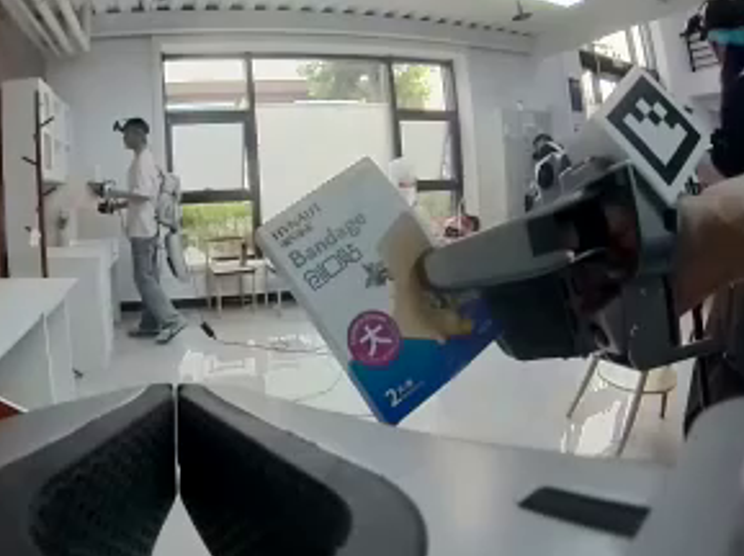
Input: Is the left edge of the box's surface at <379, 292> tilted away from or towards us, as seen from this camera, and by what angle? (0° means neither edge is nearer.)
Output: towards us by 14 deg
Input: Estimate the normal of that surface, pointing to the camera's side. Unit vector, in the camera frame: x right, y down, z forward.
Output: (0.22, -0.07, -0.97)
